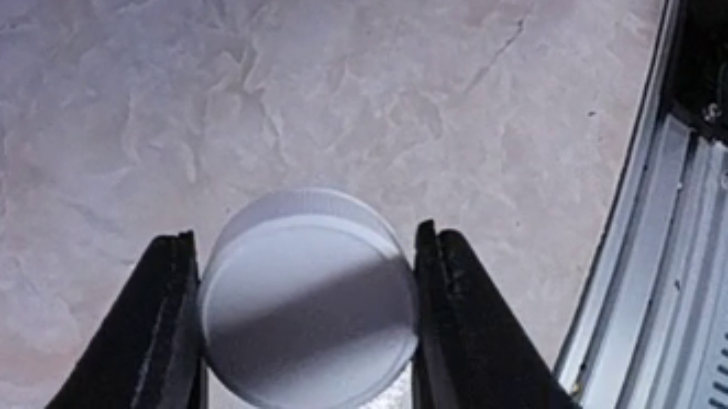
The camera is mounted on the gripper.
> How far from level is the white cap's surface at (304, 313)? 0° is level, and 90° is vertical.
32 degrees
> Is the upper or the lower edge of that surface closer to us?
upper
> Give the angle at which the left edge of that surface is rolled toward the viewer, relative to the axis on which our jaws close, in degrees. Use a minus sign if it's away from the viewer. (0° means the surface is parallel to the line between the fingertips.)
2
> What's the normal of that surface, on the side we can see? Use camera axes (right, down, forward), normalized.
[0.10, 0.16, -0.98]
